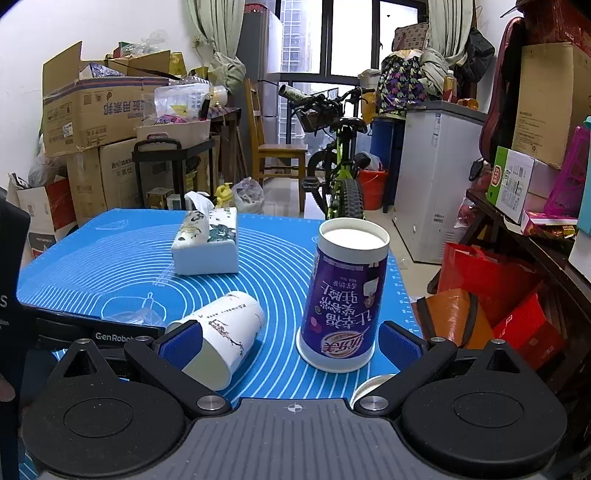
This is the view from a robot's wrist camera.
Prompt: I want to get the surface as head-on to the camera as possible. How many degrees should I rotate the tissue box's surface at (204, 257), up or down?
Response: turn it up by 27 degrees

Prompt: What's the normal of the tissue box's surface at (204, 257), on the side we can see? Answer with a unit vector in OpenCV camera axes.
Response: x=0.17, y=0.40, z=-0.90

